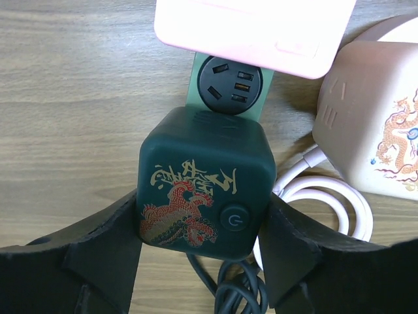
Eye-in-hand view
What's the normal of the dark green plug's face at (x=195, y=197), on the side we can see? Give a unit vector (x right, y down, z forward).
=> [-0.07, 0.34, -0.94]
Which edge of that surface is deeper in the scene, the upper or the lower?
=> The lower edge
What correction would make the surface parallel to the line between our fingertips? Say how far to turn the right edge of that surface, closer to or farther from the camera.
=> Turn it 4 deg farther from the camera
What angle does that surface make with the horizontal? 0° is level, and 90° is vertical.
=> 4 deg
